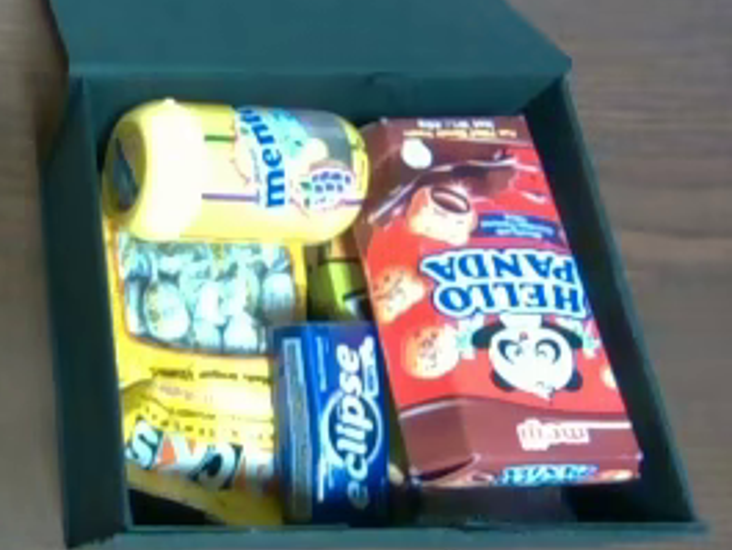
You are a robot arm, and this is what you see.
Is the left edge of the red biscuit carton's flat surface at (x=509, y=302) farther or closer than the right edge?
closer
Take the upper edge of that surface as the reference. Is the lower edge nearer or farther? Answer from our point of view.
nearer
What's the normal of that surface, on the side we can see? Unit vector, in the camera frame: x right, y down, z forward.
(0.44, -0.41, -0.79)
